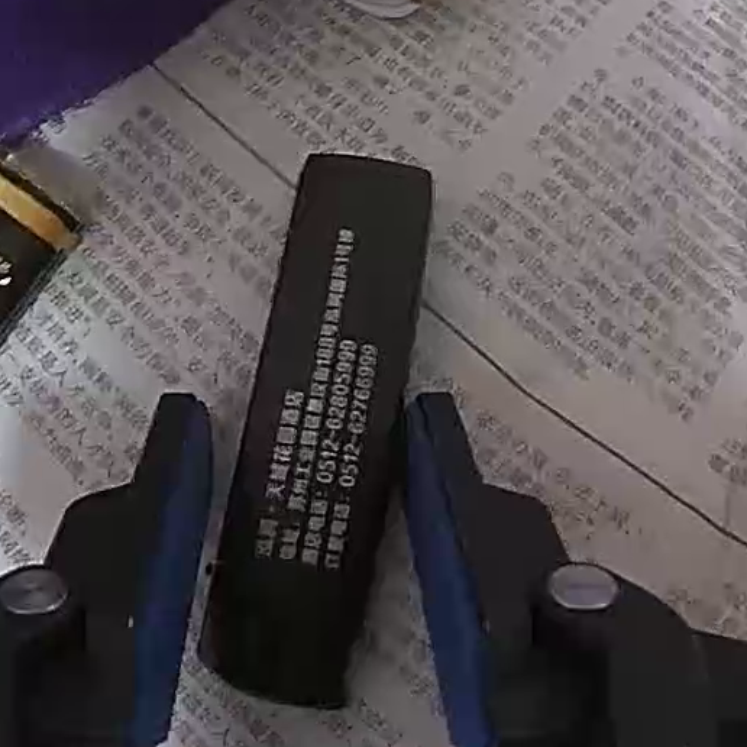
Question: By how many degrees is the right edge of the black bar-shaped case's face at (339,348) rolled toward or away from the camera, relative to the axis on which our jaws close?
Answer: 0°.

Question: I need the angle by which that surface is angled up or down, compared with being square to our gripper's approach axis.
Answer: 42° up.

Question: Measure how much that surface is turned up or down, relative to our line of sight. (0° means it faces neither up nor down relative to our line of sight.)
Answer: 17° up.

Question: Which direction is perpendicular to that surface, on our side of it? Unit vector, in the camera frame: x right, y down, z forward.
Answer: [0.09, -0.26, -0.96]

